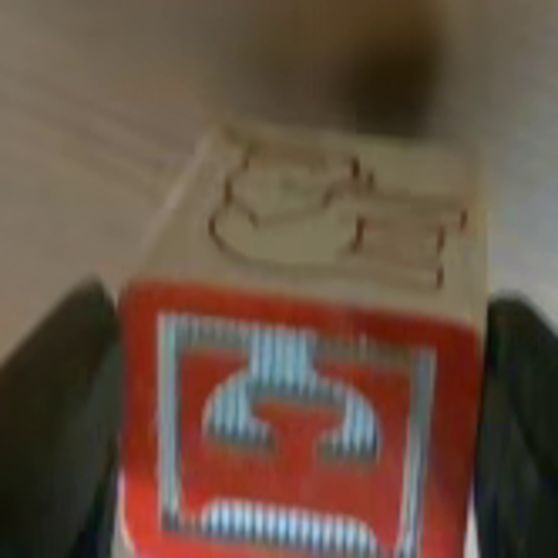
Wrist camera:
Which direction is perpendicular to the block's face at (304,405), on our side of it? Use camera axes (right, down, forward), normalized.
(-0.12, 0.42, -0.90)
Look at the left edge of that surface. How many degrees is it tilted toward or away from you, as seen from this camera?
away from me by 7°
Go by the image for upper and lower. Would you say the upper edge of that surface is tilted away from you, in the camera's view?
nope
